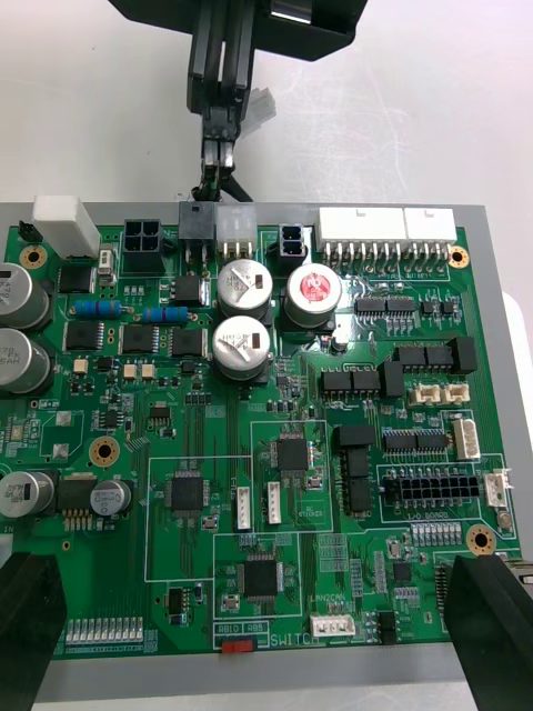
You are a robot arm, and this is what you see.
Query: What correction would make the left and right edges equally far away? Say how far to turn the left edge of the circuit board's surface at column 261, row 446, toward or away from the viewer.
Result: Turn it 3 degrees away from the viewer
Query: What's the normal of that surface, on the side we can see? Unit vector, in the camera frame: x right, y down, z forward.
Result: [0.06, -0.27, -0.96]
